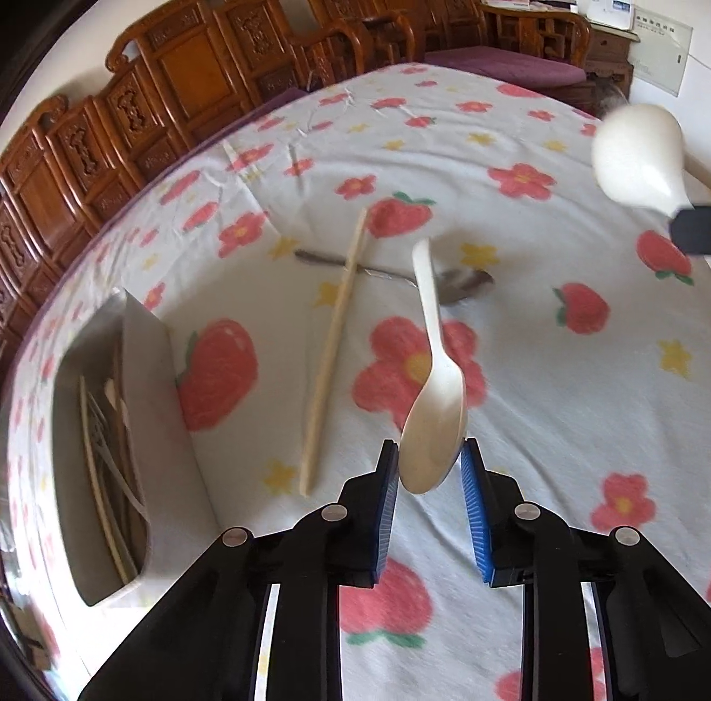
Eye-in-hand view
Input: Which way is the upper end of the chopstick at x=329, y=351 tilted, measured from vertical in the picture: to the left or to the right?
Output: right
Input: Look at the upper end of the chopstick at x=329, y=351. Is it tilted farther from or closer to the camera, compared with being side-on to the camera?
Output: farther
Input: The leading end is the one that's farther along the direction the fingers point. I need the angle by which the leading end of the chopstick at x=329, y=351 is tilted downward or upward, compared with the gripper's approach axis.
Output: 50° up
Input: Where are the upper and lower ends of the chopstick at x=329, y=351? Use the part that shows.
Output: x=368, y=209 and x=304, y=496
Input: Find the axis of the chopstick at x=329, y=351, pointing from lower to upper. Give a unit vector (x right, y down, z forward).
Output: x=0.17, y=-0.89, z=0.43
